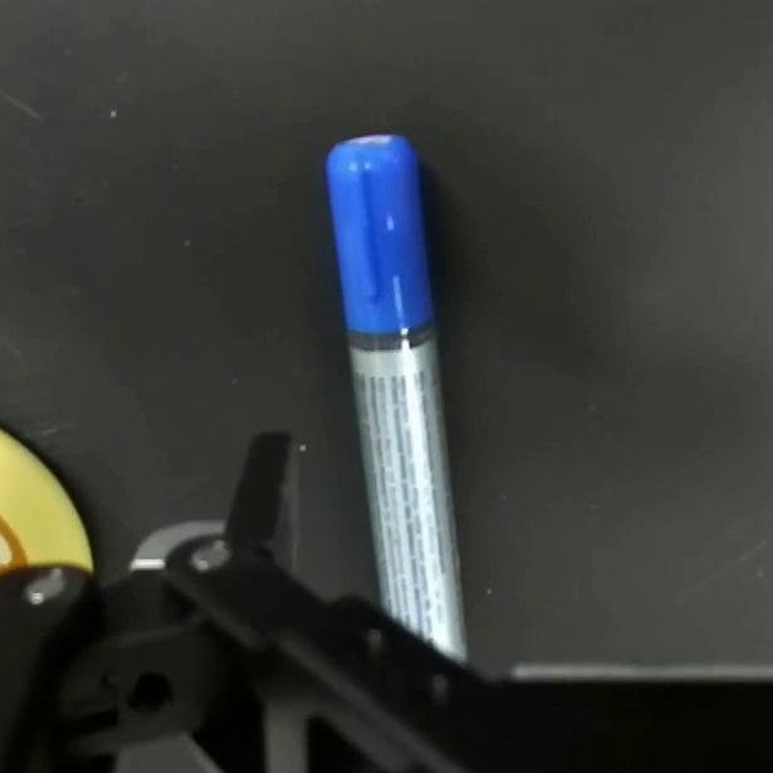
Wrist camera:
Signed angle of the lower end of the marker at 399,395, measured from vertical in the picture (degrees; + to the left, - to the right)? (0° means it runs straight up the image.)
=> -6
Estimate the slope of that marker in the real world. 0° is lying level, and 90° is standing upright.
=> 2 deg
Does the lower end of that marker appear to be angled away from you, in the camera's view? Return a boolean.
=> true
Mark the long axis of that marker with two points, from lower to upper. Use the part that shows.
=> 425,662 and 374,135
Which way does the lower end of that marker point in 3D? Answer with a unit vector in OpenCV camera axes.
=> (0.09, 0.91, 0.39)
